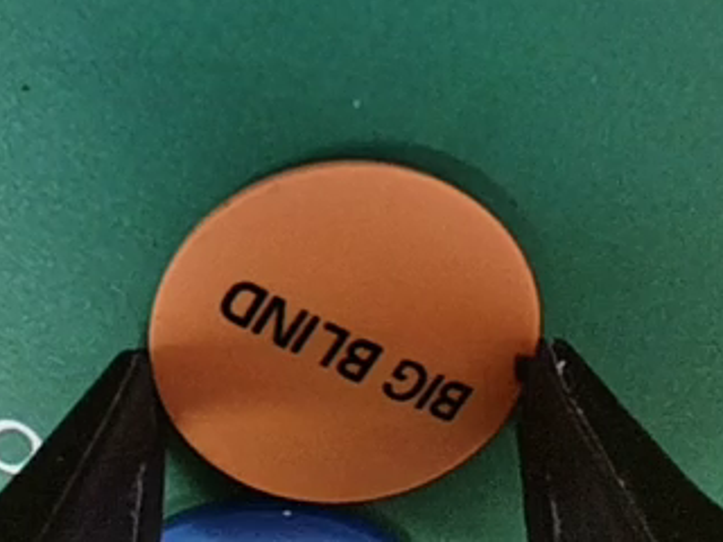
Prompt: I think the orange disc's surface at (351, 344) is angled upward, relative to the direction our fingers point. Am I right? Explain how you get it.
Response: Normal (right, down, forward): (0.06, 0.33, -0.94)
Fingers: (-0.03, -0.72, 0.69)
Result: Yes

